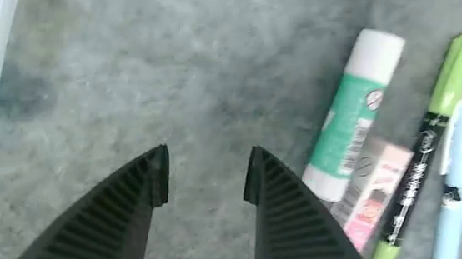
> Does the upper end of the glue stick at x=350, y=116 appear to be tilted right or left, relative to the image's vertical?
Right
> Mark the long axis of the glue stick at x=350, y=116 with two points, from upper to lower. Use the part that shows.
x=386, y=32 and x=317, y=197
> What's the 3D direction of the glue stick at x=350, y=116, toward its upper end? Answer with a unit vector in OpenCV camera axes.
(0.34, -0.92, -0.18)
